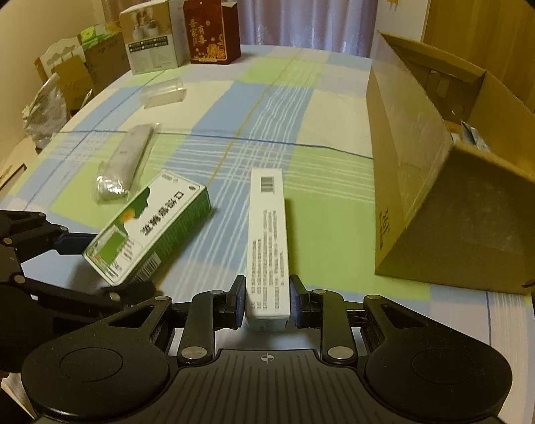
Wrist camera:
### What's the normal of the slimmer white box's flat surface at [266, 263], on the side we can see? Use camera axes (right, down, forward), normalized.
x=-0.07, y=-0.70, z=-0.71

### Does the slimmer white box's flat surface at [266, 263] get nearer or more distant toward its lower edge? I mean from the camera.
nearer

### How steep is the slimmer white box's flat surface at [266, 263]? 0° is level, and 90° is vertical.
8°

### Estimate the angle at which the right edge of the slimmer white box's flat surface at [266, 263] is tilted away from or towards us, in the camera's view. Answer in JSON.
{"direction": "towards", "degrees": 5}

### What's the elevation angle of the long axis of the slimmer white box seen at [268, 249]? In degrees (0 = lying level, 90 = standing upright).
8°

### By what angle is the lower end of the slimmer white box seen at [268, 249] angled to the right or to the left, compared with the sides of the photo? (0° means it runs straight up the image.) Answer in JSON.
{"direction": "right", "degrees": 2}

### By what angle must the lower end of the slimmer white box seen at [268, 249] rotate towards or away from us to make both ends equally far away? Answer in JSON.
{"turn": "away", "degrees": 43}

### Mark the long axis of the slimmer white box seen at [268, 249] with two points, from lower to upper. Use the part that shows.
[270, 330] and [265, 168]

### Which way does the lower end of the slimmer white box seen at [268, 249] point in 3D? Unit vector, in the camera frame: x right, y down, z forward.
x=0.02, y=0.69, z=-0.72

